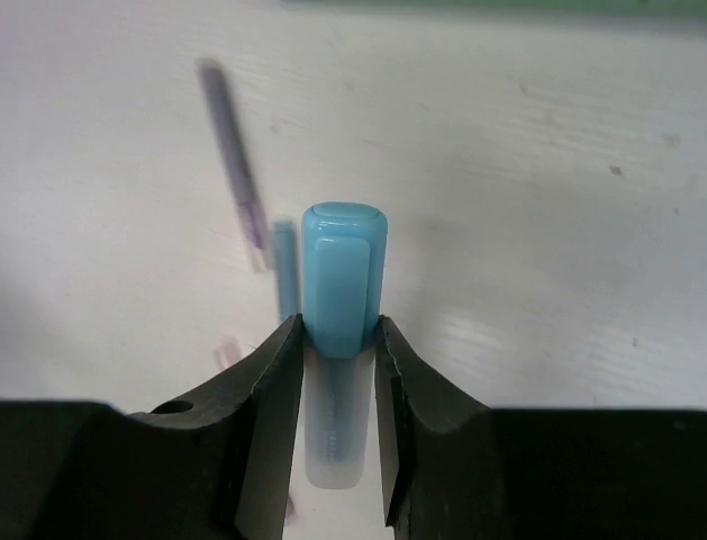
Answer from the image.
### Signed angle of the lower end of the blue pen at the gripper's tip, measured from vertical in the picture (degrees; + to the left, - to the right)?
3

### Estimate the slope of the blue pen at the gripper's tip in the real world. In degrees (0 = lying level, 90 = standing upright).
11°

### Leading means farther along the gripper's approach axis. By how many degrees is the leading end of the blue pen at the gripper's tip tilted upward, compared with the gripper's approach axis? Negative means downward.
64

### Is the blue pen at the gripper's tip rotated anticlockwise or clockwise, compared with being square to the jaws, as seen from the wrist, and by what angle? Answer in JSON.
{"direction": "clockwise", "degrees": 4}

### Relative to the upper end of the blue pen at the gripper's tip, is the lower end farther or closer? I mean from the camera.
farther

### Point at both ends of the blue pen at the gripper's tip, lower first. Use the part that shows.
(331, 488) and (347, 203)

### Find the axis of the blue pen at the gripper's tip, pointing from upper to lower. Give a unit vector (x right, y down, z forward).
(-0.06, 0.91, 0.41)

